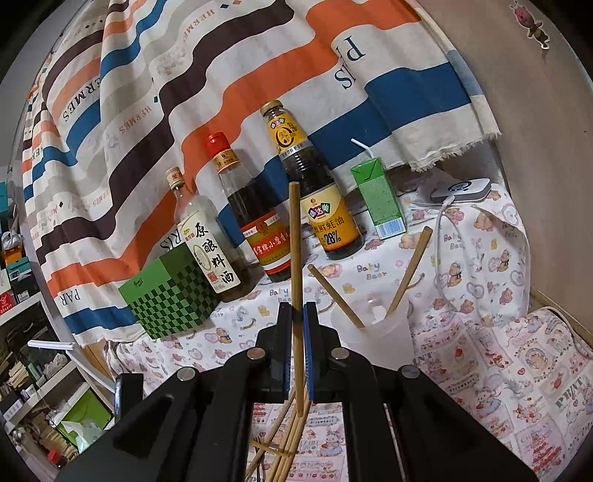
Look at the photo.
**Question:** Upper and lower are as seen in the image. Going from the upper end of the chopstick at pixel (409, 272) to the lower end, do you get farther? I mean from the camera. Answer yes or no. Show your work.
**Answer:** Ends: lower (387, 317); upper (429, 227)
Axis, upper to lower (right, down, forward): x=0.09, y=0.70, z=0.71
Result: Yes

